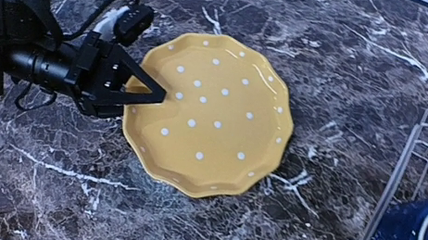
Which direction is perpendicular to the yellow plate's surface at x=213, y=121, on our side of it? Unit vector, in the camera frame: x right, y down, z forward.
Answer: [0.04, -0.35, -0.94]
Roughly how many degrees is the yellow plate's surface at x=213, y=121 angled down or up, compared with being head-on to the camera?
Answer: Up by 20 degrees
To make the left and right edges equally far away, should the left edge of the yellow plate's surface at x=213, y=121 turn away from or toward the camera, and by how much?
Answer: Turn it away from the camera by 2 degrees
